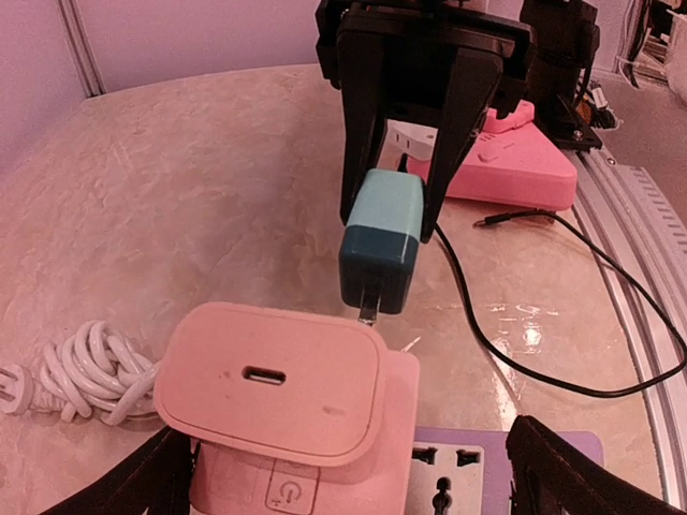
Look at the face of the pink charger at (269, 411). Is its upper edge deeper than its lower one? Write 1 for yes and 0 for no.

1

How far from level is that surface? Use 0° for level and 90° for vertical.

8 deg.

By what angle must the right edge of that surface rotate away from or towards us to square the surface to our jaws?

Turn it 2 deg away from us.

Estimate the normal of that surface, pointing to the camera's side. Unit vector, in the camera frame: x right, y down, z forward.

x=-0.05, y=-0.55, z=-0.83

